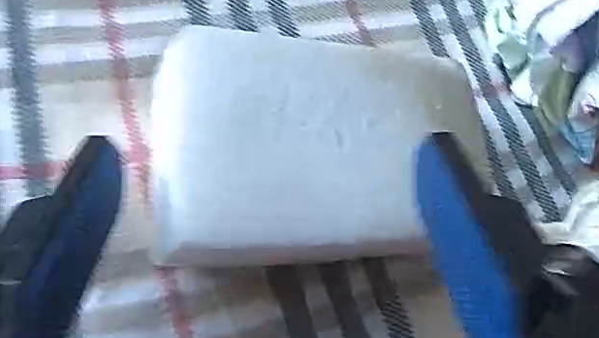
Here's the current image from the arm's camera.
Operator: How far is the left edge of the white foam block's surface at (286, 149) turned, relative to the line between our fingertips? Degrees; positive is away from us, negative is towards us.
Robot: -18
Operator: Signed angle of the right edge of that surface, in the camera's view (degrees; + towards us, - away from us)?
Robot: -22
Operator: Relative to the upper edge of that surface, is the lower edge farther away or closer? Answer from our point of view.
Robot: closer
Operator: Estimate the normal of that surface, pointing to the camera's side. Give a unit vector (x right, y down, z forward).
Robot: (0.38, -0.31, -0.87)
